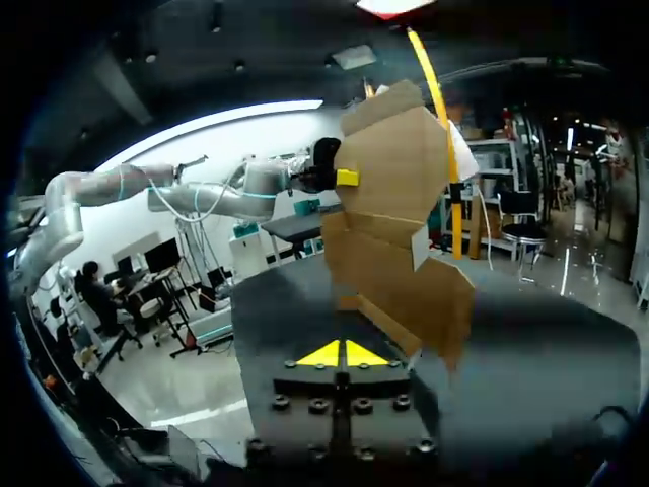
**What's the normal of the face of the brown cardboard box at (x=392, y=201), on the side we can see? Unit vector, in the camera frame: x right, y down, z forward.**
x=-0.91, y=0.15, z=-0.38

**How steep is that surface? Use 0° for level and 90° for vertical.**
83 deg

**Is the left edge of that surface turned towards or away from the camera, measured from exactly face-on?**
away

